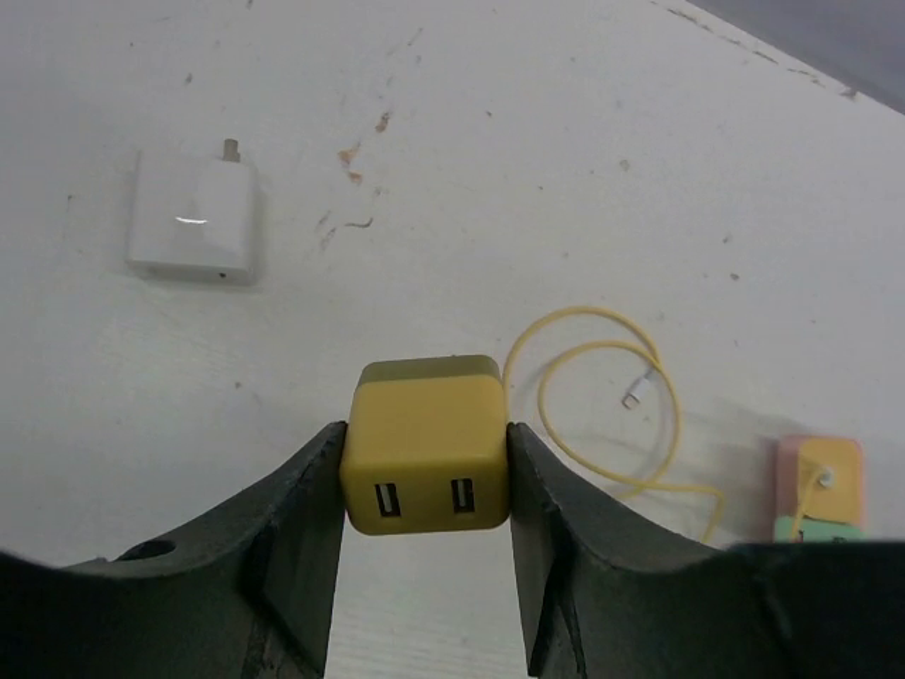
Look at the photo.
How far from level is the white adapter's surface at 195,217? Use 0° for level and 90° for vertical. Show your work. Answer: Normal (right, down, forward): [0.27, -0.20, -0.94]
Up: [0.26, -0.20, -0.94]
Result: 1°
